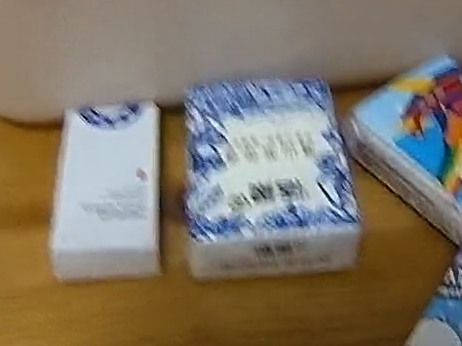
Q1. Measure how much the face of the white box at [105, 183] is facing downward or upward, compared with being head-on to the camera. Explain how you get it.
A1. Normal (right, down, forward): (-0.05, -0.68, -0.74)
Result: upward by 43 degrees

